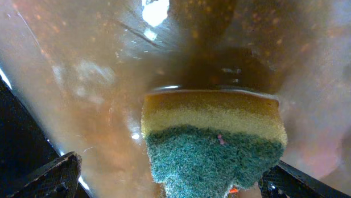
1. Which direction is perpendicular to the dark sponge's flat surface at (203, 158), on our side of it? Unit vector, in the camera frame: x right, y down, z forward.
(-0.11, 0.27, -0.95)
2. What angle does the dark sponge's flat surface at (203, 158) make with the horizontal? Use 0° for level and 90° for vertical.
12°
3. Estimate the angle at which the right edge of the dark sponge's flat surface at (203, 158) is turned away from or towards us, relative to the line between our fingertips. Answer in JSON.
{"direction": "towards", "degrees": 9}
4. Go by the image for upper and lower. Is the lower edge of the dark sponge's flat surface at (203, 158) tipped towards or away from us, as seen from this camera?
away
